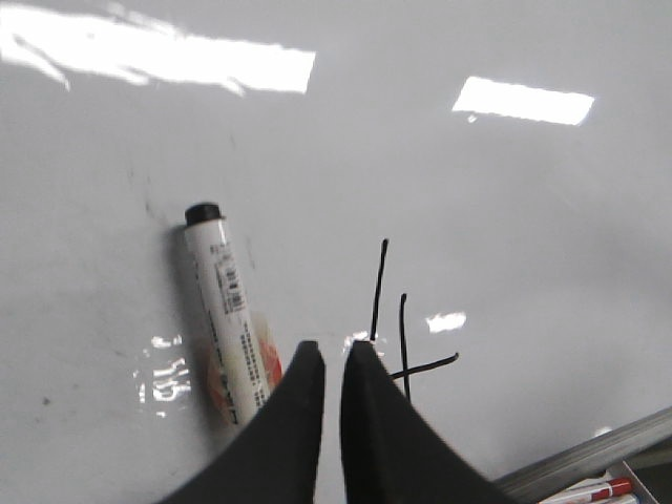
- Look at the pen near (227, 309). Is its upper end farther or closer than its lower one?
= closer
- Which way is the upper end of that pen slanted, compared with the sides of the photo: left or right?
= left
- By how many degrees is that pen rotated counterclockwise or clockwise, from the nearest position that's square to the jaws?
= 16° counterclockwise
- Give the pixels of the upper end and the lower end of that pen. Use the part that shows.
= (198, 204) and (256, 420)
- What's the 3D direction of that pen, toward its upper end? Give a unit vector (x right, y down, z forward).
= (-0.24, -0.96, -0.13)
